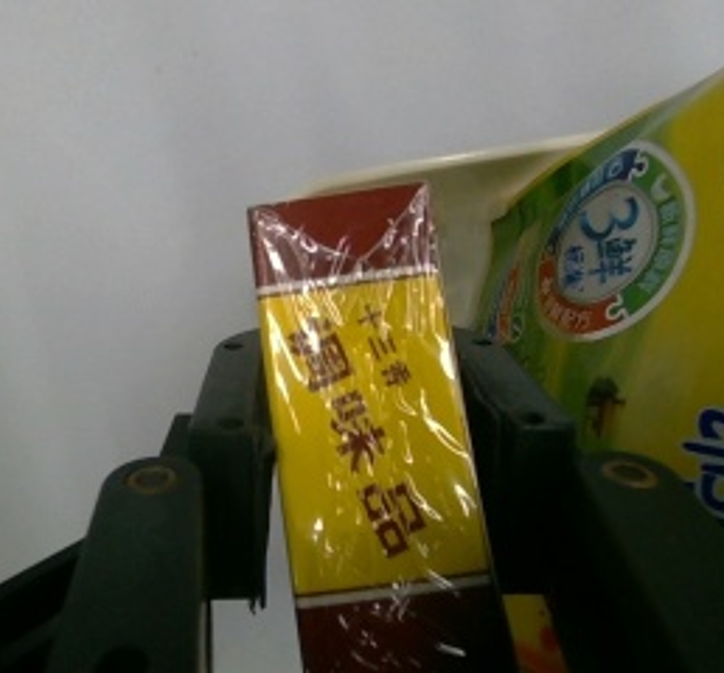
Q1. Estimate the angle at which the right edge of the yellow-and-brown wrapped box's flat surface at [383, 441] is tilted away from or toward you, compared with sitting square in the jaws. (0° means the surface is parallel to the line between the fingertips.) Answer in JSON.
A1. {"direction": "toward", "degrees": 4}

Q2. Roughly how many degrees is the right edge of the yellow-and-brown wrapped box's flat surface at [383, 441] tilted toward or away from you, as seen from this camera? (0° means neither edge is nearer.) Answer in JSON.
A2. {"direction": "away", "degrees": 4}

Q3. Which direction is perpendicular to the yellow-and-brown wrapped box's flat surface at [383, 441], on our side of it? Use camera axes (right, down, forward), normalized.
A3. (0.04, -0.18, -0.98)

